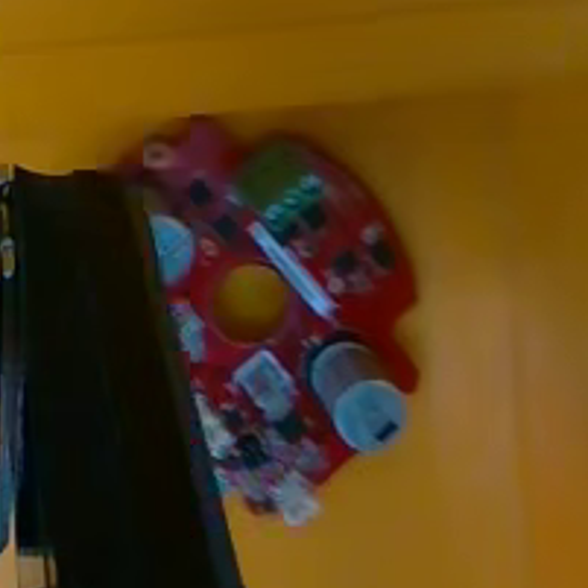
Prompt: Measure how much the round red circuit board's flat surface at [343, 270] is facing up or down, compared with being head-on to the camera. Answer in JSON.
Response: {"direction": "down", "degrees": 27}

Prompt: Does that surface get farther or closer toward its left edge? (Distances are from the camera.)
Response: closer

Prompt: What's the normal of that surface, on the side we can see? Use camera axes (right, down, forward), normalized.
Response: x=0.33, y=0.44, z=-0.83

